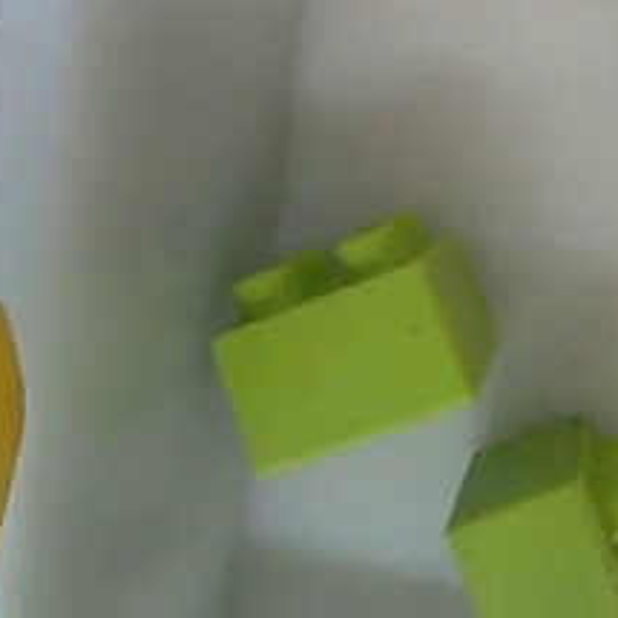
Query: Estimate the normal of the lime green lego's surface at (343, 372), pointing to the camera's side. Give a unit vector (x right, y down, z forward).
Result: [-0.22, 0.19, -0.96]
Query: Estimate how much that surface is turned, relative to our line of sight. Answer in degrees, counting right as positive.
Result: -11
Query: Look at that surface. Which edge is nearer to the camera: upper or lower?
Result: The upper edge.
